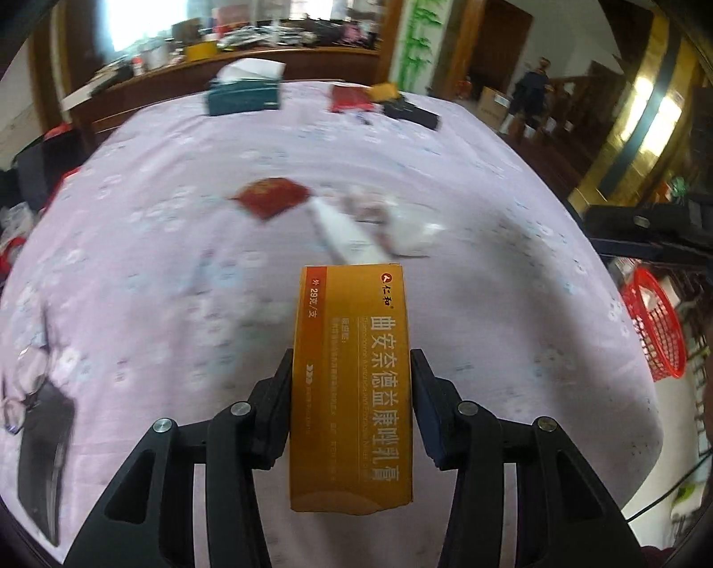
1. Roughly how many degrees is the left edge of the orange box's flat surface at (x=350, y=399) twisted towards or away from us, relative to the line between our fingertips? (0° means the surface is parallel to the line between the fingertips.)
2 deg away
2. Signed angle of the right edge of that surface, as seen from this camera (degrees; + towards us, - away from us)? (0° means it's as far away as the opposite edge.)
2
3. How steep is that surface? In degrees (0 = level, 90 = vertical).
9 deg
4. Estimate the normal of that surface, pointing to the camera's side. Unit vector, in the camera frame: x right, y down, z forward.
(-0.02, -0.51, -0.86)
